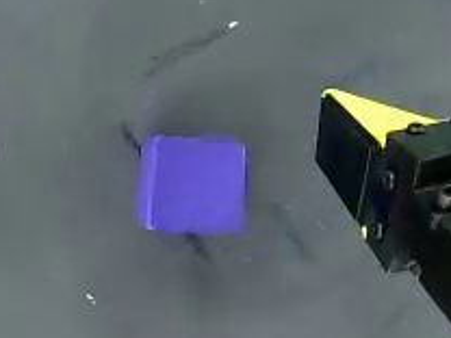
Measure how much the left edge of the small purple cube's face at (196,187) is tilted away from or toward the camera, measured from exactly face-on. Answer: Toward by 6°.
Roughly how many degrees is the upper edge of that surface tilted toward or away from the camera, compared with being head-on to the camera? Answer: Toward by 6°.
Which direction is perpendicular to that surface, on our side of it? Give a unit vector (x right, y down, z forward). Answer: (0.17, 0.07, -0.98)
